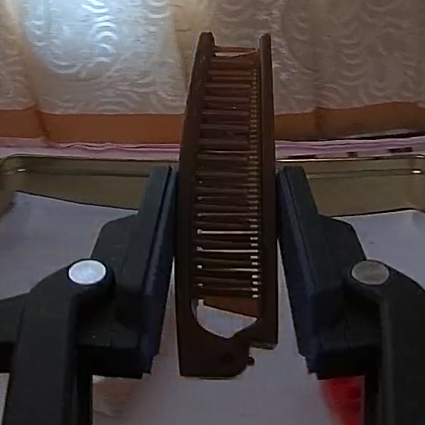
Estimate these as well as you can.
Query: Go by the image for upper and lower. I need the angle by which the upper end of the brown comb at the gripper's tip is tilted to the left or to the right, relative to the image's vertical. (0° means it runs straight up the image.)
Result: Right by 2 degrees.
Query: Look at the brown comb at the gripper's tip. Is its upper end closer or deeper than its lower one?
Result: Deeper.
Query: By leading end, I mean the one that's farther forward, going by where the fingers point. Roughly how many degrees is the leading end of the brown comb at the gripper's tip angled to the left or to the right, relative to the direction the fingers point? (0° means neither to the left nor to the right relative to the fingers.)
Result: Right by 2 degrees.
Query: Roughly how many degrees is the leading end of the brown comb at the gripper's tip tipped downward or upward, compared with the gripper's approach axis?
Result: Up by 35 degrees.
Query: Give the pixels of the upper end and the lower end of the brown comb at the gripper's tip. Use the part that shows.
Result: x=234, y=33 and x=224, y=378
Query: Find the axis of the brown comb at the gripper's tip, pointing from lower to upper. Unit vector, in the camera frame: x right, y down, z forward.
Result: (0.04, -0.93, 0.37)
